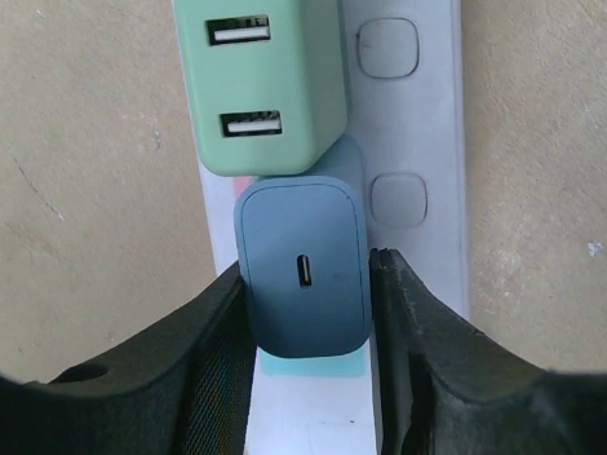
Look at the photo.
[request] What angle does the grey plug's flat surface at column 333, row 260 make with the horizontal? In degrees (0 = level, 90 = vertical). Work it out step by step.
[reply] Normal (right, down, forward): [-0.11, 0.34, -0.94]
Up: [-0.26, 0.39, -0.88]
Result: 9°
